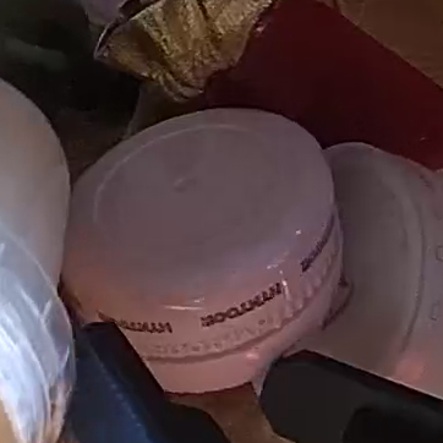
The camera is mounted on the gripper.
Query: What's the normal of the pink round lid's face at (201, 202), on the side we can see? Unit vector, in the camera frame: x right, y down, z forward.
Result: [-0.10, -0.64, -0.76]
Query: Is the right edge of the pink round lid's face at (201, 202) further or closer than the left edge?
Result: Closer
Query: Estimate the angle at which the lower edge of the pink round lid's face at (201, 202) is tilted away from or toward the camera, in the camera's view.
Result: 41 degrees toward the camera
